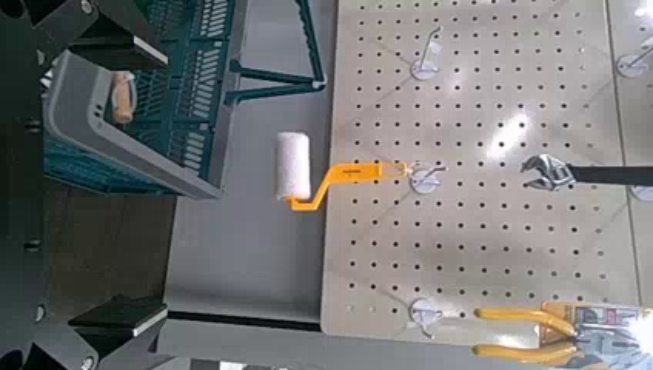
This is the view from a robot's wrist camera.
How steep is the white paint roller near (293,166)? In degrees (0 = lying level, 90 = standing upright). 5°.
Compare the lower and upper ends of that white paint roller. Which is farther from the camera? Upper.
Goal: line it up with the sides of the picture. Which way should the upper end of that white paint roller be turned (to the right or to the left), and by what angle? 0°.
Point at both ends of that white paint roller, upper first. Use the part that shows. (293,133) and (294,199)
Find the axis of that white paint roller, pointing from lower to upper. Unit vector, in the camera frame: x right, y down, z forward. x=-0.01, y=-0.99, z=0.12
